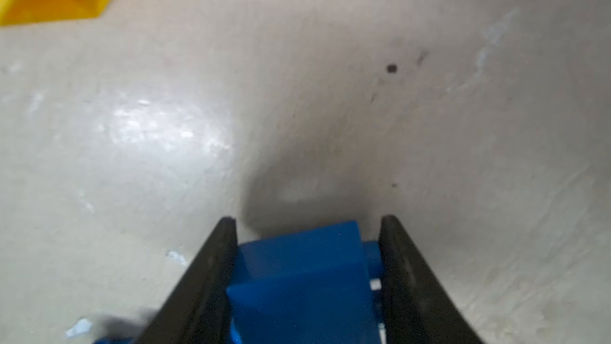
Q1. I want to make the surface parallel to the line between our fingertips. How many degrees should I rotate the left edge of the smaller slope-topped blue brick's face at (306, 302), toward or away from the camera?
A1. Turn it away from the camera by 2°.

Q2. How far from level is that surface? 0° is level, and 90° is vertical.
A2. 6°.

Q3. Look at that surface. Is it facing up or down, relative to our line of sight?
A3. Down.

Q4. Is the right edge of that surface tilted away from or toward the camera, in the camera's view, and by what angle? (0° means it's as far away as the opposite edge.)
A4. Away by 1°.

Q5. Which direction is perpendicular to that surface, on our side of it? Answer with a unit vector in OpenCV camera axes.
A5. (0.02, 0.39, -0.92)

